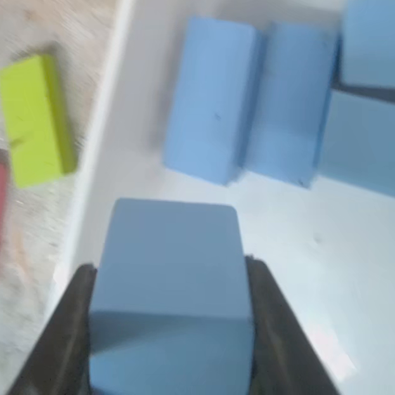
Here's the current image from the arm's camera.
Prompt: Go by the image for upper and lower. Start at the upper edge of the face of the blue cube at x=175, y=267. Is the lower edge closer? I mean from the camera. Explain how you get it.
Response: Normal (right, down, forward): x=0.06, y=-0.80, z=-0.60
Result: yep

